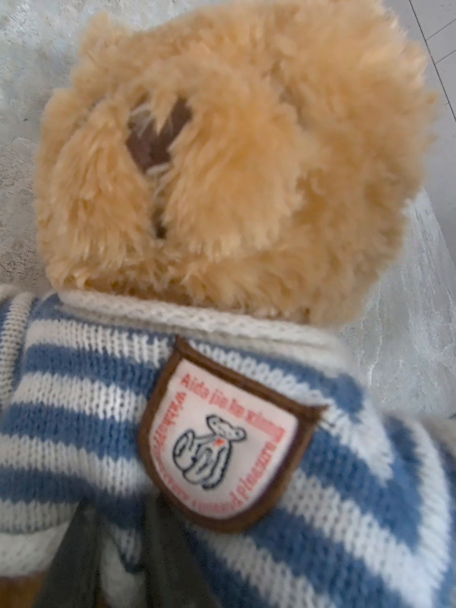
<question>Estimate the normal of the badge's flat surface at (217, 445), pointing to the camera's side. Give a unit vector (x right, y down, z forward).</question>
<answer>(-0.02, -0.16, -0.99)</answer>
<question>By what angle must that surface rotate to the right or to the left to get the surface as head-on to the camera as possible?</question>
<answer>Turn it 3° right</answer>
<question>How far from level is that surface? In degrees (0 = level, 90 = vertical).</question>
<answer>50°</answer>
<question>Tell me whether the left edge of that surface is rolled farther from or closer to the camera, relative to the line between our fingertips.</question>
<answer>Farther</answer>
